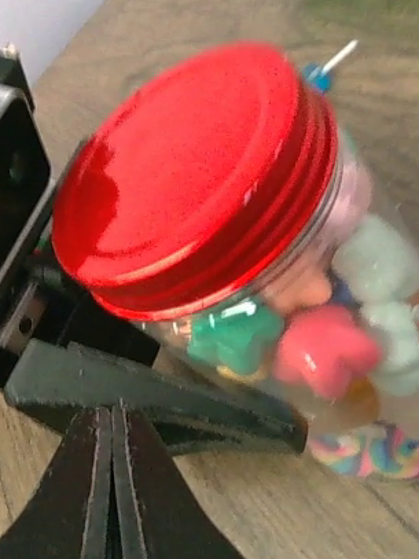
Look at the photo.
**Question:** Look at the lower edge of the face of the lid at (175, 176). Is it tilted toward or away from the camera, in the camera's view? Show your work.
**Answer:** Normal (right, down, forward): x=-0.54, y=-0.47, z=-0.70
Result: toward the camera

